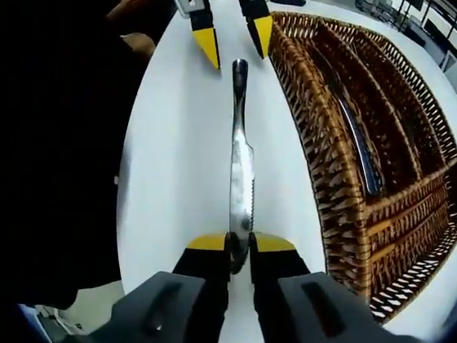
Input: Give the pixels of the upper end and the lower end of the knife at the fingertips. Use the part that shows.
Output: x=237, y=59 and x=243, y=273
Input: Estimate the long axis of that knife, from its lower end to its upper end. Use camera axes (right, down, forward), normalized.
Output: [0.00, -0.97, 0.26]
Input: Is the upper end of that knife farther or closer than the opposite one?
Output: farther
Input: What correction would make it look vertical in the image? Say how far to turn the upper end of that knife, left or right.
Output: turn it right by 2°
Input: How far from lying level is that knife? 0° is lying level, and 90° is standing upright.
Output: 3°
